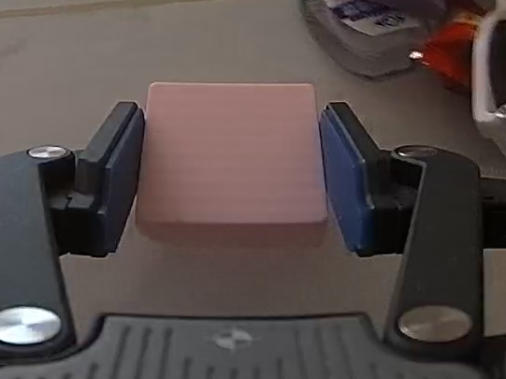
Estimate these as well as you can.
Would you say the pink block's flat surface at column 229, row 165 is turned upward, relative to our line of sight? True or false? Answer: True.
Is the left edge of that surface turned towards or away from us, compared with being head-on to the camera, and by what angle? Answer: Away by 3 deg.
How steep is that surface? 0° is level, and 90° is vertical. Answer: 10 deg.
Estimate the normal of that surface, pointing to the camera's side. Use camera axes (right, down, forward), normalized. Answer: [-0.02, -0.47, -0.88]
